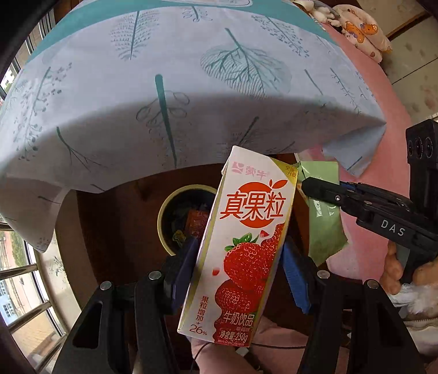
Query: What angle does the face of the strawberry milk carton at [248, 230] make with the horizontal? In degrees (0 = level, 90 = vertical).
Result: 16 degrees
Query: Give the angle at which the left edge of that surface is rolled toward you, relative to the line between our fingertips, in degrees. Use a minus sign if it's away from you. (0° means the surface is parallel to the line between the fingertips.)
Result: 4
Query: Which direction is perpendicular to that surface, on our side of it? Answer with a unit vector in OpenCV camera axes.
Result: x=-0.02, y=-0.32, z=-0.95
